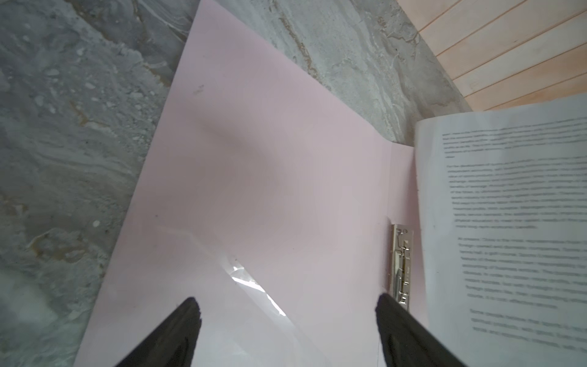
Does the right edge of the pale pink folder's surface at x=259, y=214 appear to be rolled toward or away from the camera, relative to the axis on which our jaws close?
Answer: Away.
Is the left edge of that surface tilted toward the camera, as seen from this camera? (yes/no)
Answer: Yes.
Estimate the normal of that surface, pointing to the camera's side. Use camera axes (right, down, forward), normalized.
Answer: x=0.54, y=-0.13, z=-0.83
